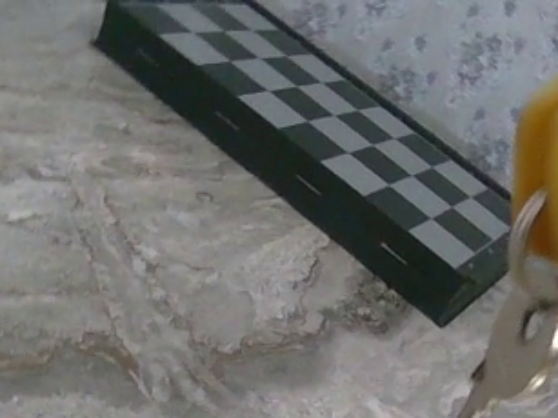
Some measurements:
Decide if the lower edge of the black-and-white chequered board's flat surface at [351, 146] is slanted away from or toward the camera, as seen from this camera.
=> toward the camera
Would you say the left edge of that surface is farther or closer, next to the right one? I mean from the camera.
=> closer
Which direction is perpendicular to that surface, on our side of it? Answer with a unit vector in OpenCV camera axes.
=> [0.39, -0.79, -0.47]
